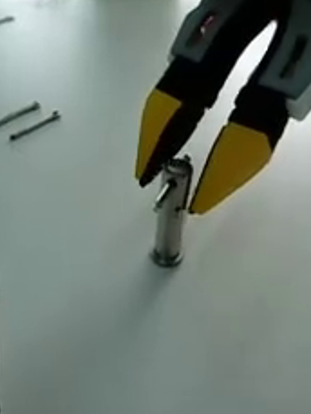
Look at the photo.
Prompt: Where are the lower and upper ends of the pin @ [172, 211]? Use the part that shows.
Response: [164, 267] and [180, 155]

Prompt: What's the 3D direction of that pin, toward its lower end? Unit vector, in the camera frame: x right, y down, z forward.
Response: (-0.09, 0.77, 0.63)

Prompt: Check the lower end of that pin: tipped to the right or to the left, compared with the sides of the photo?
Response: to the left

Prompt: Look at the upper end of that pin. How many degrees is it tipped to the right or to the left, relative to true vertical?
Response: 0°

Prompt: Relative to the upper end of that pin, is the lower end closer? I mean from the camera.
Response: no

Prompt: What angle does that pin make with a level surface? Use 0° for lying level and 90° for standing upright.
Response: 85°

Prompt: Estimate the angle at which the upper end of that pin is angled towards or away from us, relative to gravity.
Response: away from us by 5°

